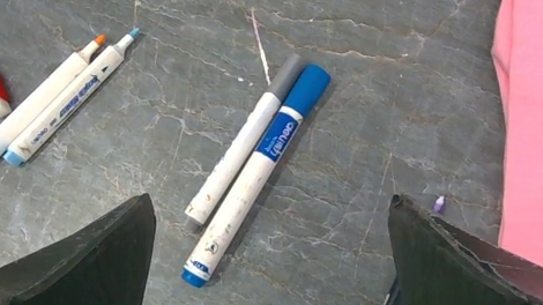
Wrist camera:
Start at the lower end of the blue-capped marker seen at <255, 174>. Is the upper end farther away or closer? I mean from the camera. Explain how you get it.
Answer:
Ends: upper <319, 67>; lower <190, 284>
Axis, lower to upper (right, down, forward): [0.50, -0.84, 0.21]
Result: farther away
